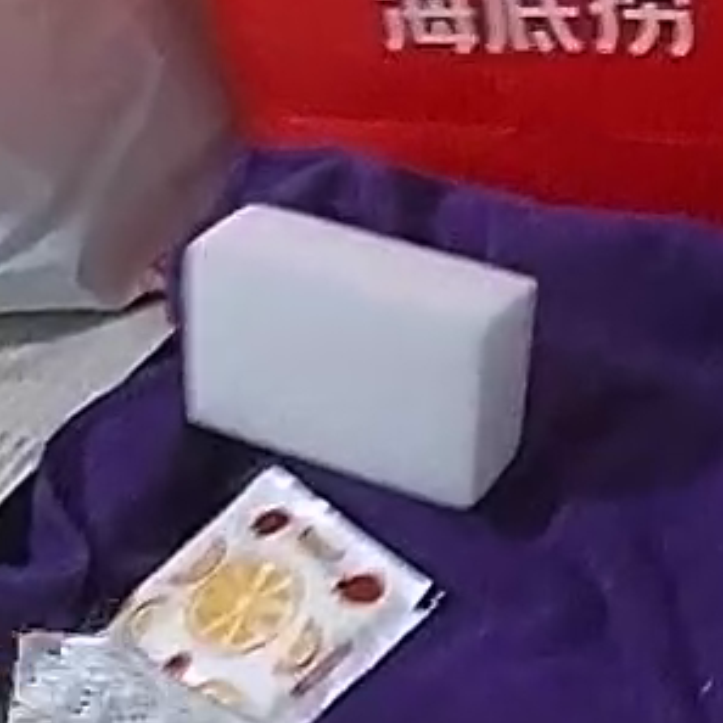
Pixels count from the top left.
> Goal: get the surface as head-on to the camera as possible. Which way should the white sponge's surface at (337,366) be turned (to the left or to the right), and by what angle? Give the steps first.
Normal (right, down, forward): [-0.49, 0.32, -0.81]
Result: turn it right by 32°
